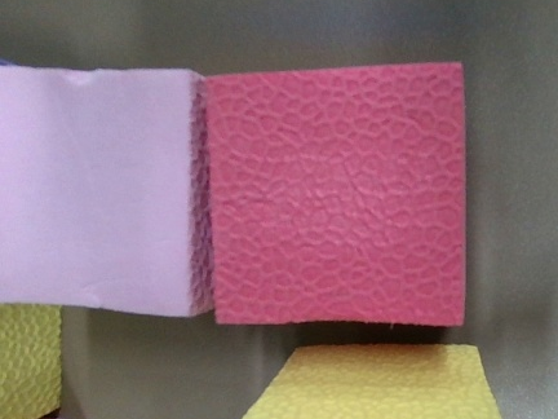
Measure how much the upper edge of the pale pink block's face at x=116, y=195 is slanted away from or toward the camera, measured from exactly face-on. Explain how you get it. Normal (right, down, forward): [-0.31, -0.01, -0.95]
Result: Away by 1 degree.
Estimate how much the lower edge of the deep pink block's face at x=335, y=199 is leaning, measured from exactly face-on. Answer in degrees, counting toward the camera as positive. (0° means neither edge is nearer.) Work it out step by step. Normal (right, down, forward): [-0.36, -0.04, -0.93]
Result: 4
